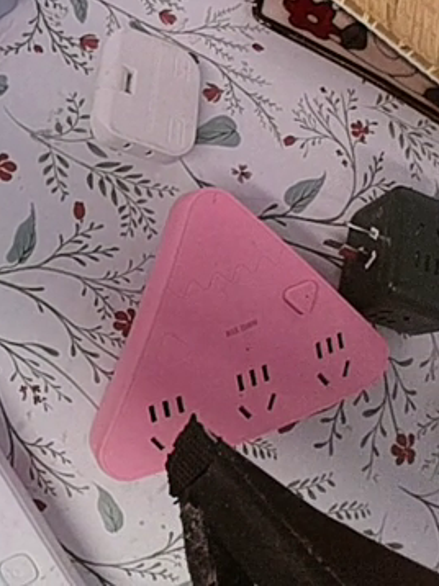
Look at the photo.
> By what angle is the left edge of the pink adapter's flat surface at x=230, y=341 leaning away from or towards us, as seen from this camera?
21° towards
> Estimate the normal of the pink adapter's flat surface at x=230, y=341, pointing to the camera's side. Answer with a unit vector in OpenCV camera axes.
x=0.35, y=0.05, z=-0.94
